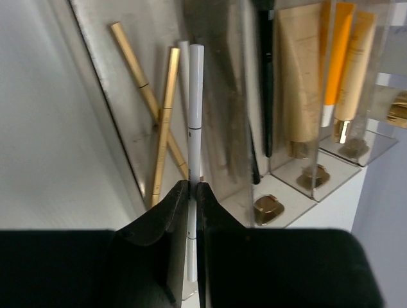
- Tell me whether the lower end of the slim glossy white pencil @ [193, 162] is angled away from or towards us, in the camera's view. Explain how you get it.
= Ends: lower [190, 281]; upper [197, 44]
Axis, upper to lower (right, down, forward): [-0.04, 0.91, 0.42]
Result: Away
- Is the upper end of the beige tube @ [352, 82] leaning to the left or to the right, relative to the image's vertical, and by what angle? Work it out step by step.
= Ends: upper [368, 10]; lower [339, 142]
Result: Right by 13 degrees
